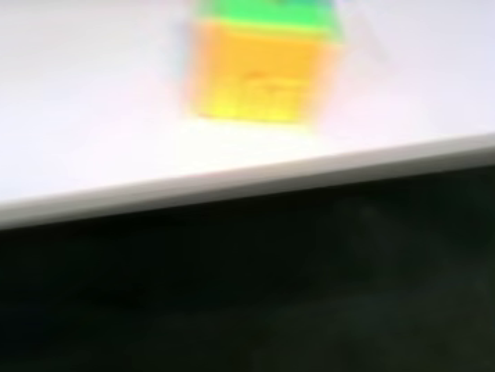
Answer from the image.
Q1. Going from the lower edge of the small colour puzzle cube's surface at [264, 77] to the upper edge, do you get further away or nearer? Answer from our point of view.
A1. Nearer

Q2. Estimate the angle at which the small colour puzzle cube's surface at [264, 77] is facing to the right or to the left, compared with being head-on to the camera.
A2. 6° to the right

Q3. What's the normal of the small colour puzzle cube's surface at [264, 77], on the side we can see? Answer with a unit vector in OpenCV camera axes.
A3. [0.05, 0.80, -0.59]

